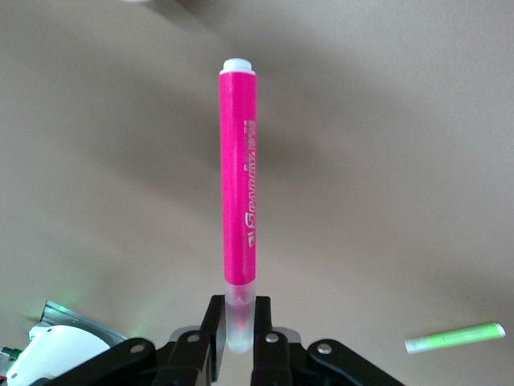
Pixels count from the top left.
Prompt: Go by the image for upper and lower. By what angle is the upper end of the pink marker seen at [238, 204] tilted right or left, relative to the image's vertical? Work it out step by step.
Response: Ends: upper [236, 59]; lower [241, 352]
Result: 1° left.

